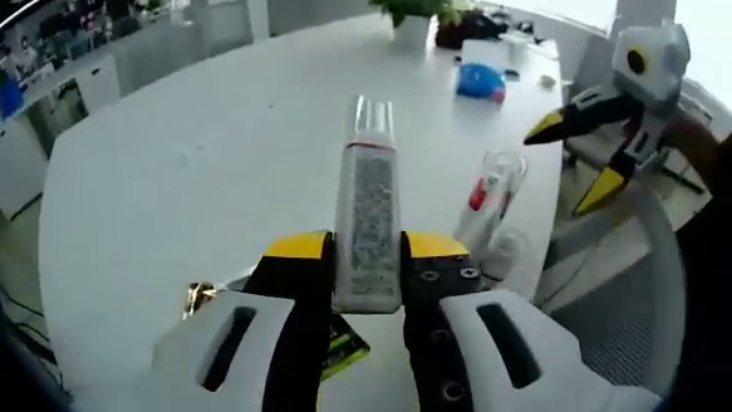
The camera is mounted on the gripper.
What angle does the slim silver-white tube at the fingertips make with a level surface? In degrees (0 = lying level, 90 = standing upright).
12°
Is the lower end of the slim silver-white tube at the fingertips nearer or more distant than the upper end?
Nearer
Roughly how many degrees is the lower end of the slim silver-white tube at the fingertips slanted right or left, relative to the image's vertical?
2° left
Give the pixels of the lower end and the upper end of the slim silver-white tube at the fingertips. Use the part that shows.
<364, 314> and <371, 96>
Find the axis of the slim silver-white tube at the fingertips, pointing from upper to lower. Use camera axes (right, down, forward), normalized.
(-0.03, 0.89, -0.45)
